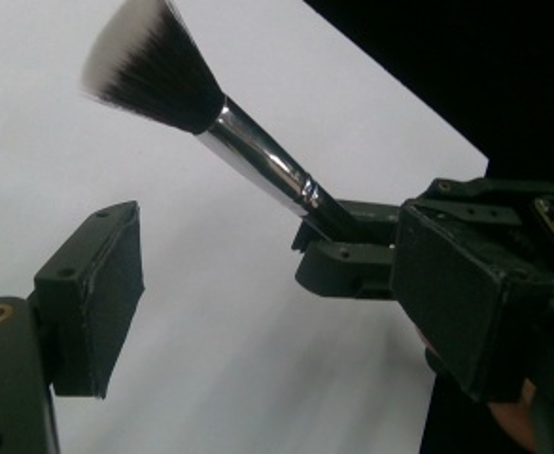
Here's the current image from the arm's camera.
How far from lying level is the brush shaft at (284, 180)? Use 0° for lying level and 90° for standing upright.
23 degrees
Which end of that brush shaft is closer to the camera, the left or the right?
left
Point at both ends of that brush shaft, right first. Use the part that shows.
(358, 245) and (210, 116)
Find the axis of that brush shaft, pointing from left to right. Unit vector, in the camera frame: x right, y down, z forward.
x=0.60, y=0.46, z=0.65
